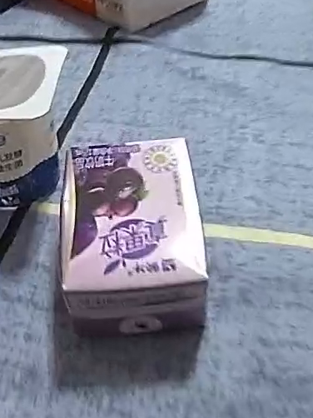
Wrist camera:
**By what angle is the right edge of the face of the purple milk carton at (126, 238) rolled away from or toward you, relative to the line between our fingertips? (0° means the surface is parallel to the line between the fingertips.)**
2 degrees toward

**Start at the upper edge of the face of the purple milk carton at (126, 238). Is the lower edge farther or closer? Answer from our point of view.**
Closer

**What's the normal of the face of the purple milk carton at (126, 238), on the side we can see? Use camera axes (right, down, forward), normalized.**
x=-0.03, y=-0.63, z=-0.77

